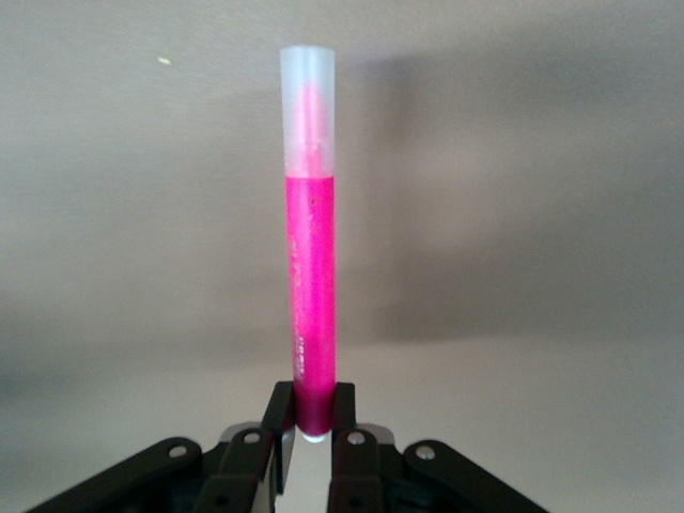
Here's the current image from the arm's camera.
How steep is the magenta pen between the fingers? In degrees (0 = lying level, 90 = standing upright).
9°
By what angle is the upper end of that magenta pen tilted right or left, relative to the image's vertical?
left by 2°
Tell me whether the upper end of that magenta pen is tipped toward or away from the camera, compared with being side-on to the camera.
toward
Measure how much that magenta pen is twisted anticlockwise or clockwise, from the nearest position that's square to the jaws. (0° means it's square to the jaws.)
0°
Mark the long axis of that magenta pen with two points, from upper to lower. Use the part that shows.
(305, 46) and (316, 441)
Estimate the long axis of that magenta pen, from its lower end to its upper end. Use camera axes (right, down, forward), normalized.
[0.00, -0.96, -0.28]
